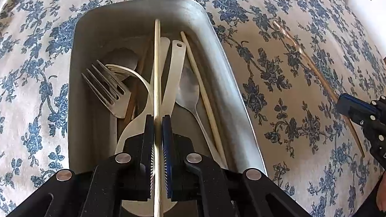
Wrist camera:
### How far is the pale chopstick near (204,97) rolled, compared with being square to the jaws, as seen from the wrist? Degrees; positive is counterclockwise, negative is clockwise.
16

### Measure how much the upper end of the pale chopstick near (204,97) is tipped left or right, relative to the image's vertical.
17 degrees left

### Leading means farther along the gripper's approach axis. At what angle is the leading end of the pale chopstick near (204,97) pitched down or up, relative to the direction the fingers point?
45 degrees up

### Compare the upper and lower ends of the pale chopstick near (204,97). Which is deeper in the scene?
upper

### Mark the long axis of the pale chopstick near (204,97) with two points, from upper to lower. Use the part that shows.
(182,31) and (224,164)

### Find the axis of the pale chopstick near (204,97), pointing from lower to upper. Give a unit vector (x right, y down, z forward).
(-0.26, -0.92, 0.28)

